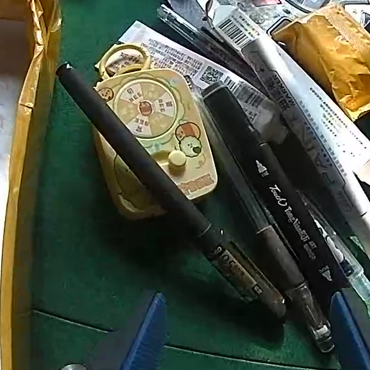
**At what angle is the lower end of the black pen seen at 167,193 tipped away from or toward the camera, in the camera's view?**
4 deg away from the camera.

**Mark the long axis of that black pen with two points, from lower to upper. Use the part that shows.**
281,317 and 60,65

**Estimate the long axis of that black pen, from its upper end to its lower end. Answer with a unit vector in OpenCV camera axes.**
(0.66, 0.75, 0.08)

